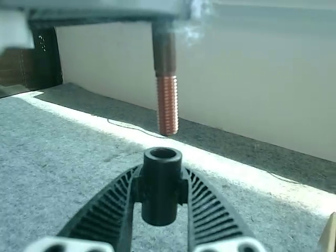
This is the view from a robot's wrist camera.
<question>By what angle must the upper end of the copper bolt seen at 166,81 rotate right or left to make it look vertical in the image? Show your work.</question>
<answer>Ends: upper 163,21; lower 168,135
Result: Turn it right by 3°.</answer>
